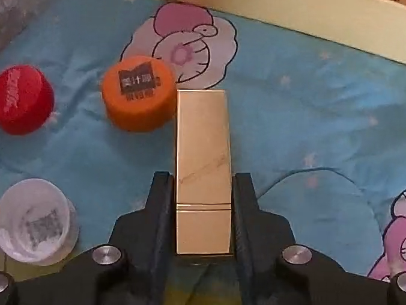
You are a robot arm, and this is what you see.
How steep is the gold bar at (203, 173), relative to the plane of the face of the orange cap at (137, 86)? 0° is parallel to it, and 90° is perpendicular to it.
2°
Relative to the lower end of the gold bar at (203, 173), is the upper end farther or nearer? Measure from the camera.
Farther
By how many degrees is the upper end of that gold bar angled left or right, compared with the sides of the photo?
2° left
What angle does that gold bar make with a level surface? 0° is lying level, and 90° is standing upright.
0°
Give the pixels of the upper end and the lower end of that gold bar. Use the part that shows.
(201, 90) and (205, 256)
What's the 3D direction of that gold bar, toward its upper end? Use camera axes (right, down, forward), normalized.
x=-0.03, y=-0.92, z=0.39
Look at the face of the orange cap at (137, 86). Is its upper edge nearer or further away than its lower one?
Further away
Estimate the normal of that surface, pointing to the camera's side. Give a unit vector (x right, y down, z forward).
x=-0.03, y=-0.43, z=-0.90
